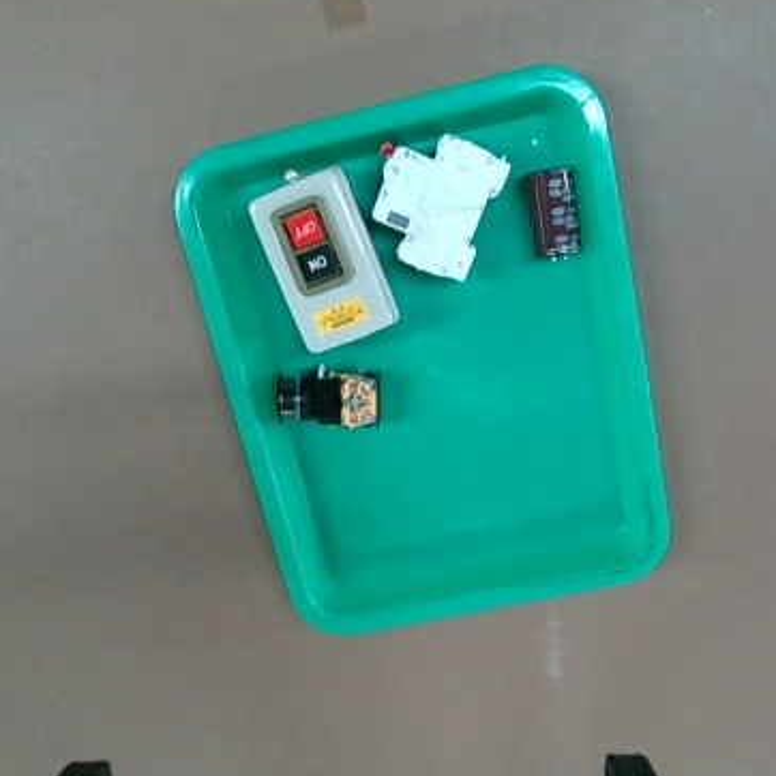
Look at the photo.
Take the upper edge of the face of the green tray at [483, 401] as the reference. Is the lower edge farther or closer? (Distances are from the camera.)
farther

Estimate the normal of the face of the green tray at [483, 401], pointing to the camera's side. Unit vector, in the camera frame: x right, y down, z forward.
[-0.07, 0.23, -0.97]

